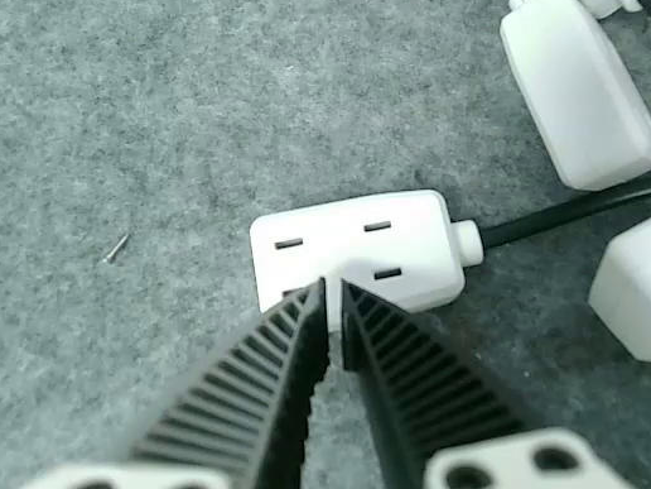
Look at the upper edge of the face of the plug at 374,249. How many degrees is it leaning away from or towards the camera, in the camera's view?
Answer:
10 degrees away from the camera.
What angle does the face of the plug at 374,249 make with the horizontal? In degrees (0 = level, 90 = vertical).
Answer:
6 degrees.
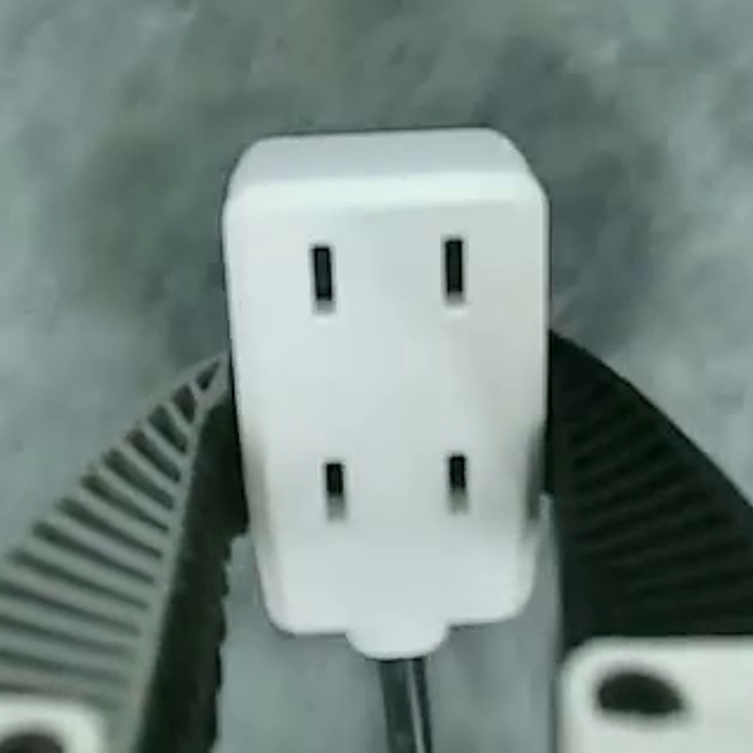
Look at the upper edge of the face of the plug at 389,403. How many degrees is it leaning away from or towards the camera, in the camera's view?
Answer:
30 degrees towards the camera.
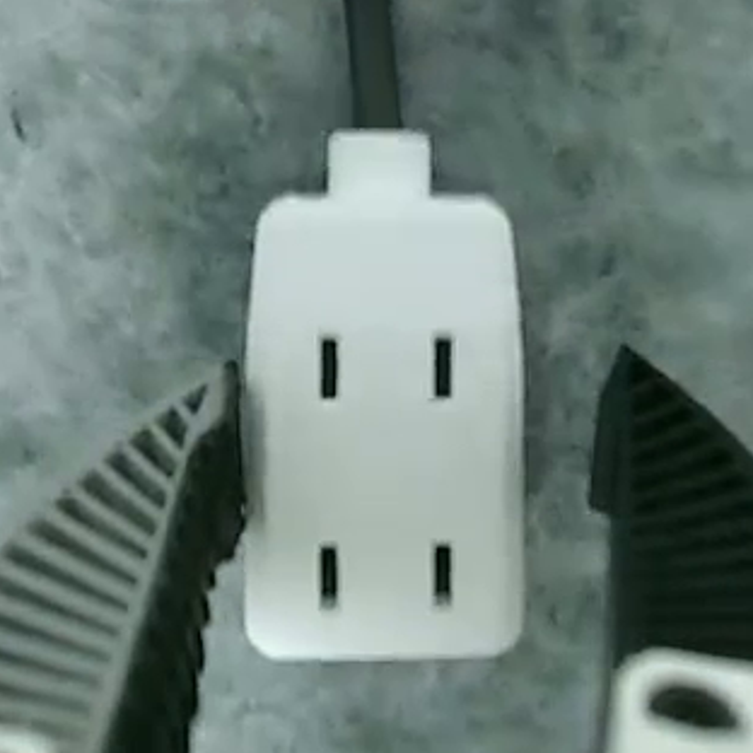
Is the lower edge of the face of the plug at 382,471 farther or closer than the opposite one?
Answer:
Farther.
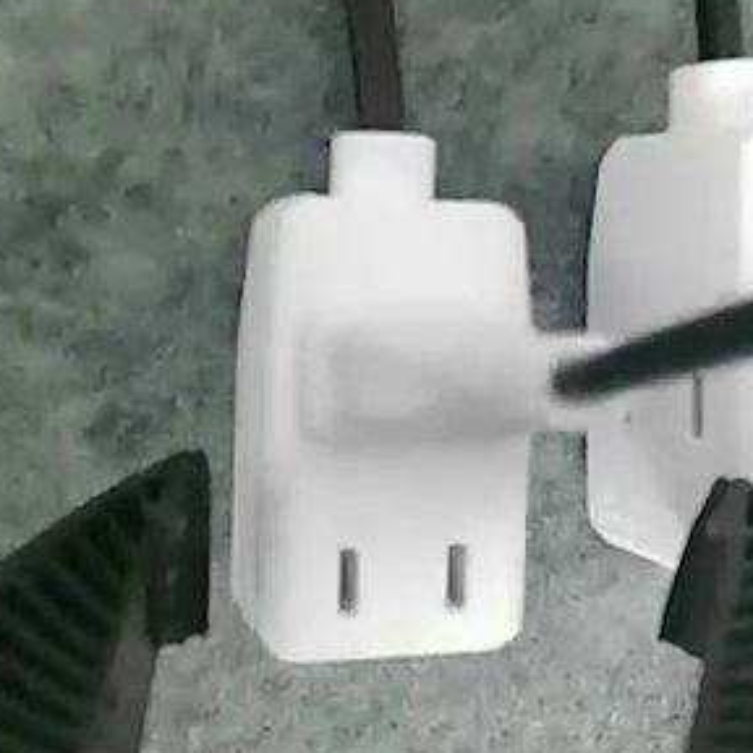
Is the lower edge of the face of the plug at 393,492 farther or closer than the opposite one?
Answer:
Farther.
